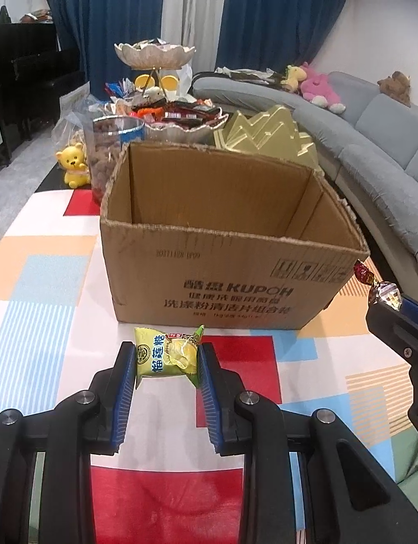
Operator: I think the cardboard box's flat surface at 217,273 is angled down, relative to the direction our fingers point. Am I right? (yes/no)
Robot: Yes
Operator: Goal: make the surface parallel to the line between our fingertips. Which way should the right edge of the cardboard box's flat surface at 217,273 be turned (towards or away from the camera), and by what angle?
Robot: Turn it 3 deg away from the camera
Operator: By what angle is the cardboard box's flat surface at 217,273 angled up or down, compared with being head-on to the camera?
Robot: 52 deg down
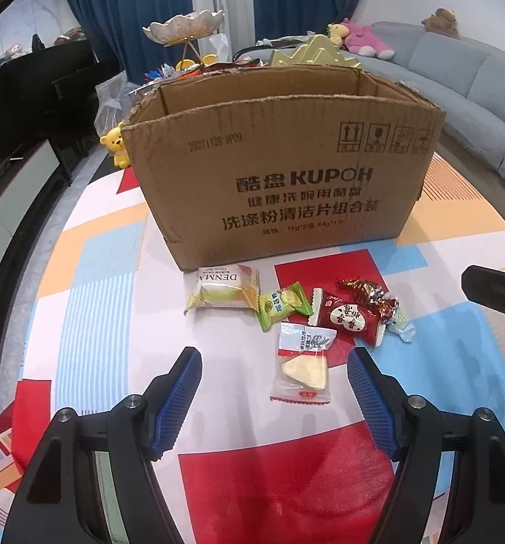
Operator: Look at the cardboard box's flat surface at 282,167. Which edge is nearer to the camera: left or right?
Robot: Left
